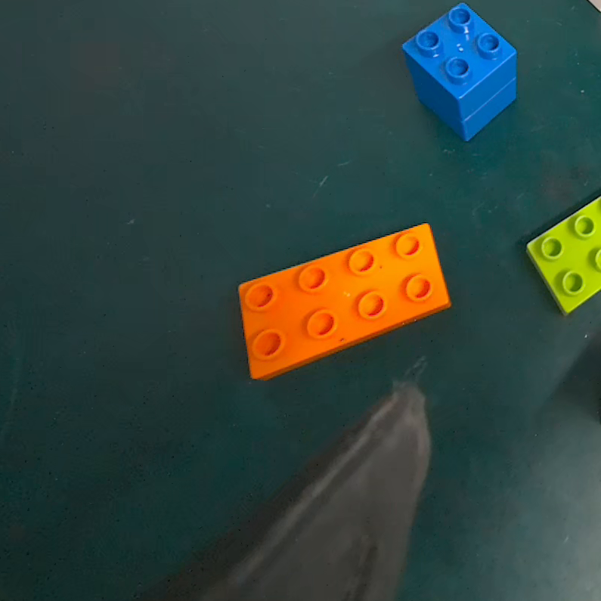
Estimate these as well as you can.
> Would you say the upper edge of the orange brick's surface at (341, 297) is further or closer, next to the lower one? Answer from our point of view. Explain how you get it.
Normal (right, down, forward): x=-0.34, y=-0.17, z=-0.93
Result: further
